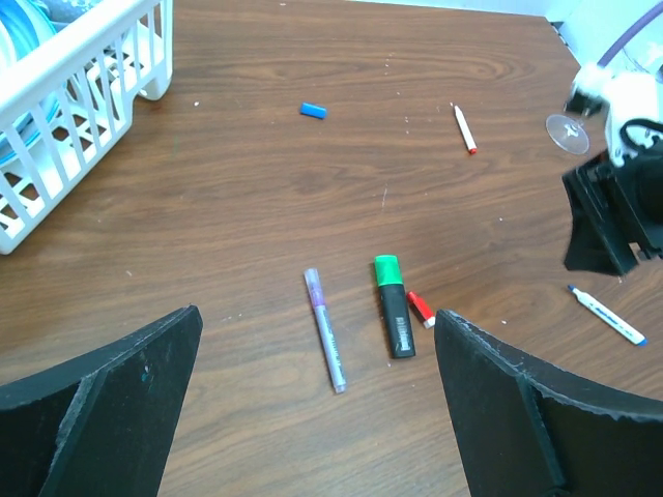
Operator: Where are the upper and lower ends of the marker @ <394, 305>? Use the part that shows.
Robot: <384, 254> and <404, 358>
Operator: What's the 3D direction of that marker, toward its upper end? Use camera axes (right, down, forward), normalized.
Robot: [-0.13, -0.92, 0.38]
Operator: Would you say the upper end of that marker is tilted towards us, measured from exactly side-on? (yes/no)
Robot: no
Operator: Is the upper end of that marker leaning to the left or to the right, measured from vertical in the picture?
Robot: to the left
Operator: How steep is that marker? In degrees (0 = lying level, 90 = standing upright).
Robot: 3°
